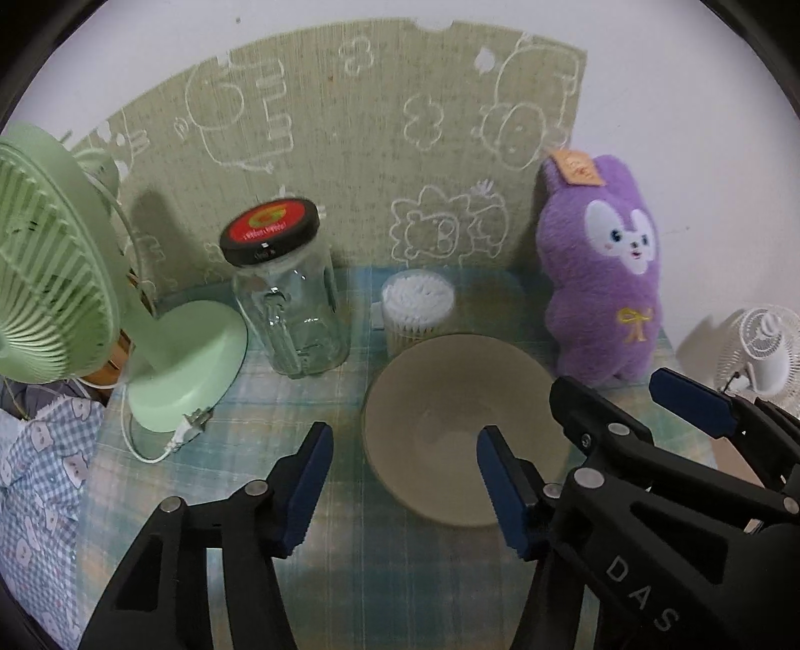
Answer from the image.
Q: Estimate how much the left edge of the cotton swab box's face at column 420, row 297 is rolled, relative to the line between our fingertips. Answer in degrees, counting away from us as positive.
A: 0
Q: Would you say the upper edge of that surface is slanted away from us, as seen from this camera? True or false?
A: True.
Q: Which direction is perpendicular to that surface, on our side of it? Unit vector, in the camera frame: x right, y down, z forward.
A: [0.00, -0.59, -0.81]
